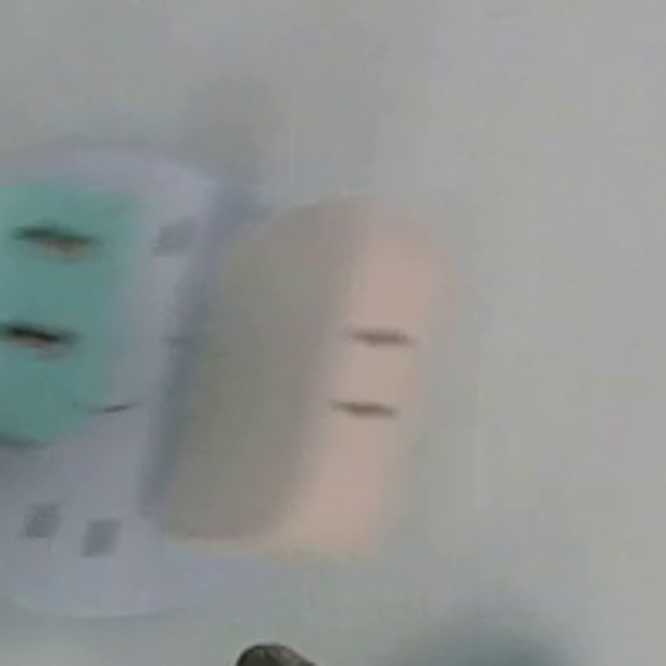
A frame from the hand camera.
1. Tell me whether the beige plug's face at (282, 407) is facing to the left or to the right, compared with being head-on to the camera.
left
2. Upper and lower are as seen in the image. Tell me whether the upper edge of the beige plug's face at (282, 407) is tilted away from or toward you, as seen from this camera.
away
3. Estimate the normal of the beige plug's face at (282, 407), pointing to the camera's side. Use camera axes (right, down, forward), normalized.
(-0.76, -0.33, -0.55)
